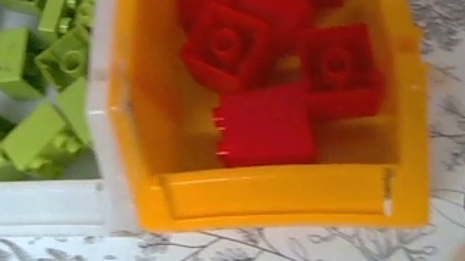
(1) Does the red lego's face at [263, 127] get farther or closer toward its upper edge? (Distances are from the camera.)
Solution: farther
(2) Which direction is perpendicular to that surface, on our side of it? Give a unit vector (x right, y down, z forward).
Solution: x=-0.18, y=-0.23, z=-0.96
